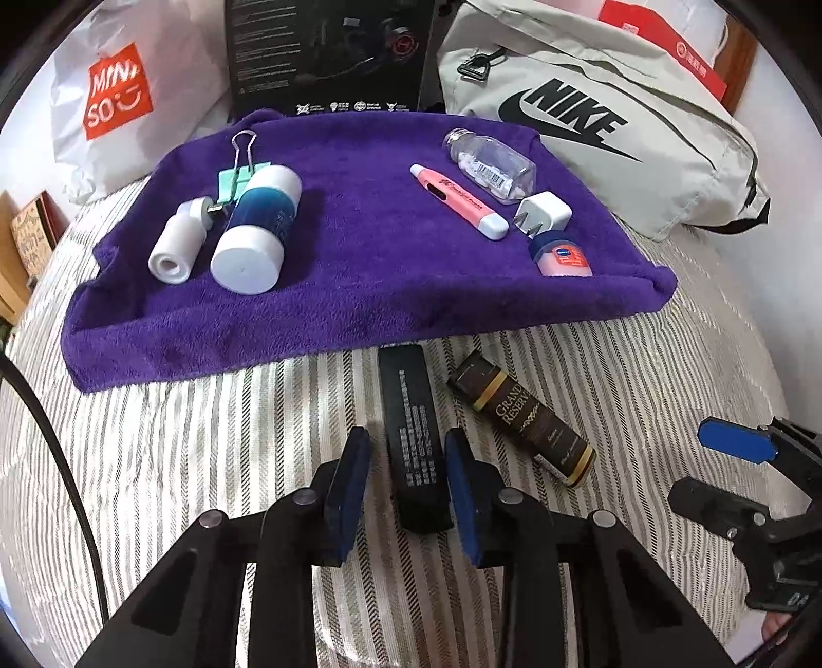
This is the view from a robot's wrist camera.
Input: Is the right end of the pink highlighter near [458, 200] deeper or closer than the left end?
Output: Closer.
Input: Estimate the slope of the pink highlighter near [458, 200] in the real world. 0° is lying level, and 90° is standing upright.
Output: 2 degrees.
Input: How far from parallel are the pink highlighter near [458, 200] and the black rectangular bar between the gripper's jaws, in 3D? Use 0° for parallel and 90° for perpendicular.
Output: 32 degrees.
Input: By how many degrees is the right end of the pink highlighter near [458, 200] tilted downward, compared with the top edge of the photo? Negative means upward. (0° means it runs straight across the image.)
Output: 37
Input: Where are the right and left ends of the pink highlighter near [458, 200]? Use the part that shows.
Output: [504, 236] and [411, 167]
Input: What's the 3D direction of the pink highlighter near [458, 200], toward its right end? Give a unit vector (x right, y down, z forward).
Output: (0.63, 0.71, -0.33)
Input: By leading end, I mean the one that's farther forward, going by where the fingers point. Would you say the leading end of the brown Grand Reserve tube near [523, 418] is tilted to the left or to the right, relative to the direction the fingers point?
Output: To the left.
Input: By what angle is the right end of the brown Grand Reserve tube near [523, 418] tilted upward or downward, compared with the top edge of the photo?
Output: Downward by 39 degrees.
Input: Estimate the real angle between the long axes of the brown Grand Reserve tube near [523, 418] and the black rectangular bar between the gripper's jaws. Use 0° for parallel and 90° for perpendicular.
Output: 43 degrees.
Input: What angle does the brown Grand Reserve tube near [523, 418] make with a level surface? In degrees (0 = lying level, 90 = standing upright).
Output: 0 degrees.
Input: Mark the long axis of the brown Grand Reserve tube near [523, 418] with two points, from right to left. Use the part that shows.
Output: [589, 471] and [456, 365]
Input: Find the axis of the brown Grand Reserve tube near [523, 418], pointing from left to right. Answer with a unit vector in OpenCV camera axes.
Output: (0.77, 0.58, -0.27)
